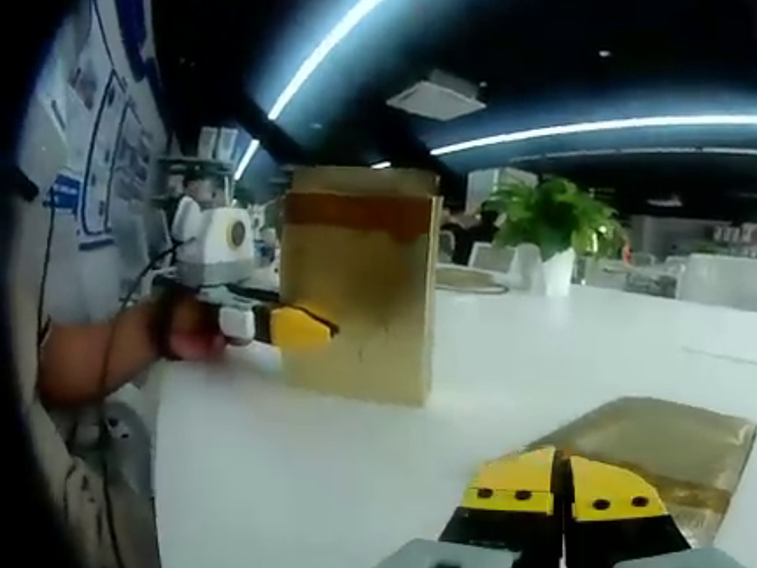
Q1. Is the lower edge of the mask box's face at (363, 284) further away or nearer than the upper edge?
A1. Further away.

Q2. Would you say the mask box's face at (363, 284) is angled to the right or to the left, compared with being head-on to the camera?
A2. To the left.

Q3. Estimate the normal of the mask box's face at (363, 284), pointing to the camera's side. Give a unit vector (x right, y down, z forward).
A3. (-0.31, 0.13, -0.94)

